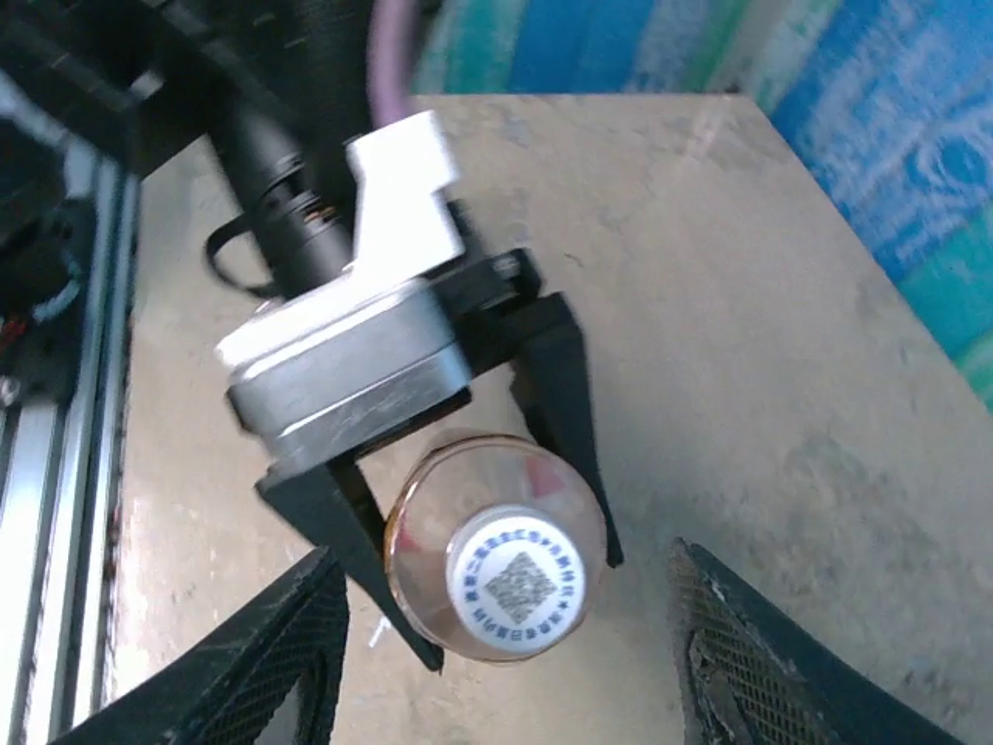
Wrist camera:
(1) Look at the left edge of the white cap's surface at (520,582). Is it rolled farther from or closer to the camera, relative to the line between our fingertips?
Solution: closer to the camera
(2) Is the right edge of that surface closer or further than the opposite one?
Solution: further
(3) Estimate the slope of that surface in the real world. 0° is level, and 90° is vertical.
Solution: 30 degrees
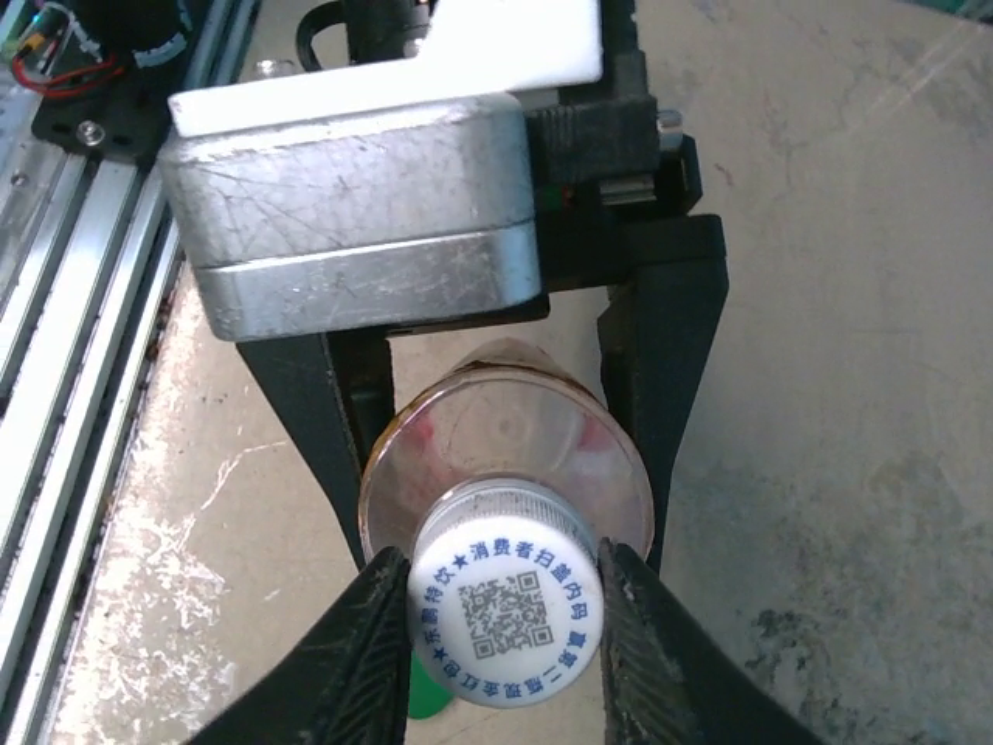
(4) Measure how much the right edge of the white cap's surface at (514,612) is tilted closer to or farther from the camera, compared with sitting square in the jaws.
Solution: 0 degrees
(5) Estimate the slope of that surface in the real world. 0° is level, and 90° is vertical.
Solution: 31 degrees
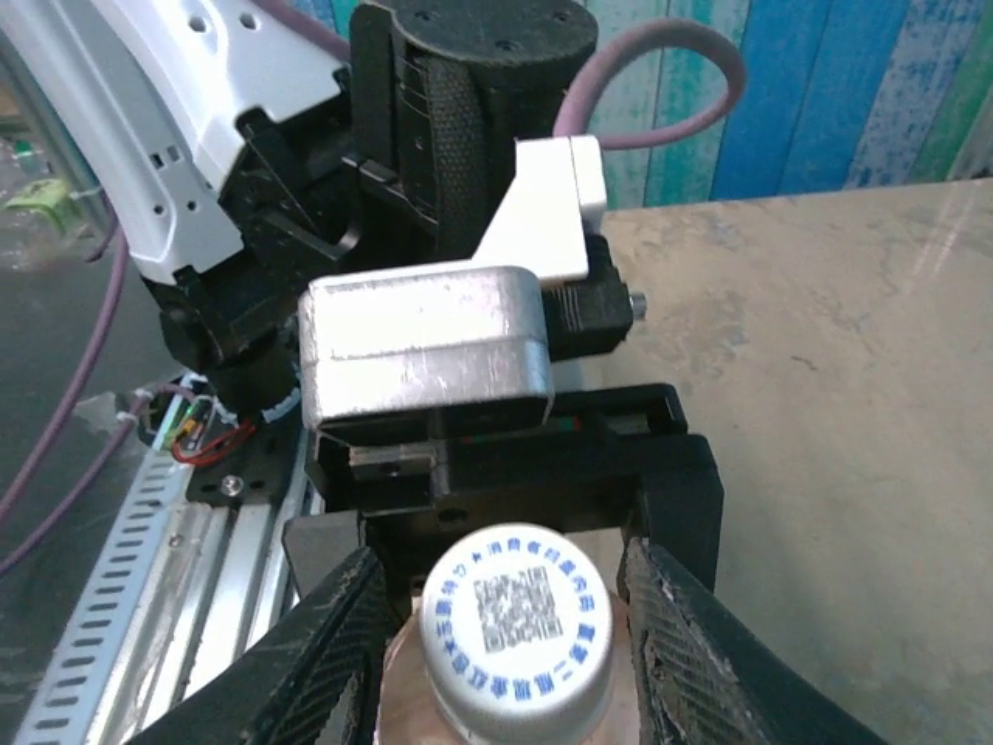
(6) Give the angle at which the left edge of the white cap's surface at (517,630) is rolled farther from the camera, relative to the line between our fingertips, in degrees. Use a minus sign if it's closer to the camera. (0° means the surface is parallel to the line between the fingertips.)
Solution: 3
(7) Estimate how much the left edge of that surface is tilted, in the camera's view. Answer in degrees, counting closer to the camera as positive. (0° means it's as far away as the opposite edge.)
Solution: -3
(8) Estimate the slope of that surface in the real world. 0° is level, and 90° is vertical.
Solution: 11 degrees
